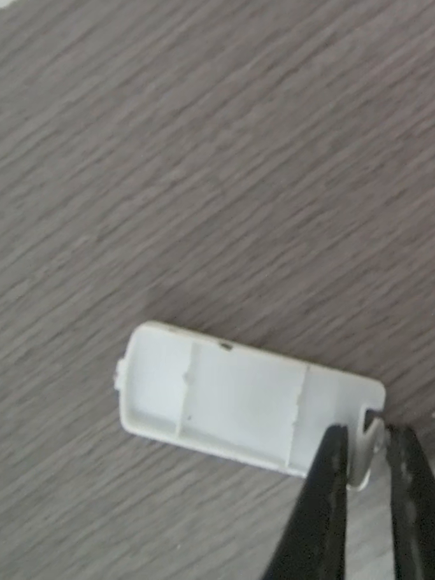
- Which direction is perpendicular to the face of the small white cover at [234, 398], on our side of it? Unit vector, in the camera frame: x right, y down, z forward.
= [-0.39, 0.15, -0.91]
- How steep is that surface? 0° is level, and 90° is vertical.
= 2°
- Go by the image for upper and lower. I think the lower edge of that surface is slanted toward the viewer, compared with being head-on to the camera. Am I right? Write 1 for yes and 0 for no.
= 0
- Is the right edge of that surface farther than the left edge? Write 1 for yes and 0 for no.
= 0
